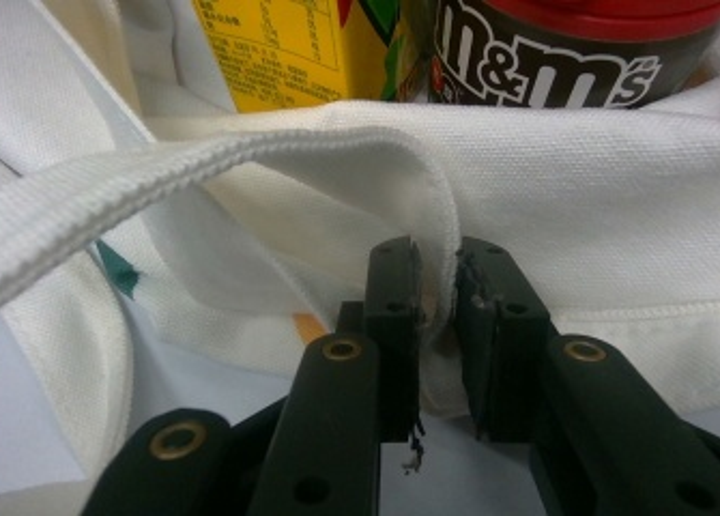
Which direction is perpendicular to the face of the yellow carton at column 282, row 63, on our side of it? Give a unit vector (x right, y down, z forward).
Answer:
x=-0.41, y=0.81, z=-0.43
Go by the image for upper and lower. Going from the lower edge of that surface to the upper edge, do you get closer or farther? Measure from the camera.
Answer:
closer
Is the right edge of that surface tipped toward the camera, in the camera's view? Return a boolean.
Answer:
true
